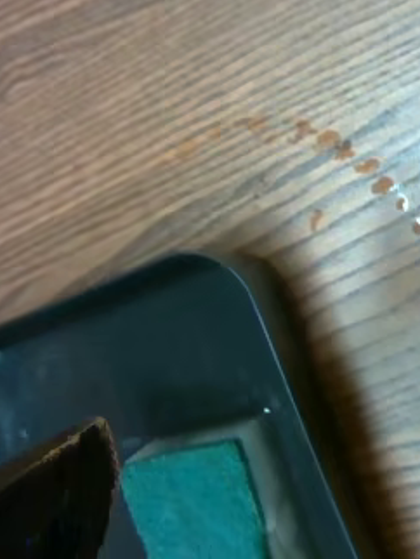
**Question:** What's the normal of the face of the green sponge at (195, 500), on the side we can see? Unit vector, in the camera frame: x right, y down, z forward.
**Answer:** (-0.46, 0.18, -0.87)

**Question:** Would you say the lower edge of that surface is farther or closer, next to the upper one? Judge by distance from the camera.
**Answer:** farther

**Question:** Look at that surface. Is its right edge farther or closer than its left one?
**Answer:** closer

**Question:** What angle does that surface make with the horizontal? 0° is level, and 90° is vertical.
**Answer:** 0 deg

